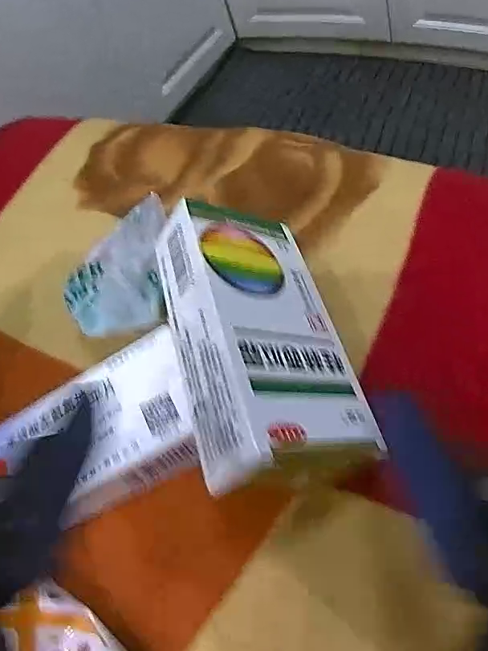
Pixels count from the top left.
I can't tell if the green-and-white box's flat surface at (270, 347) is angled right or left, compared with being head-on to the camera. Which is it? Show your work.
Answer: Normal (right, down, forward): x=0.44, y=-0.61, z=-0.66
Result: Right
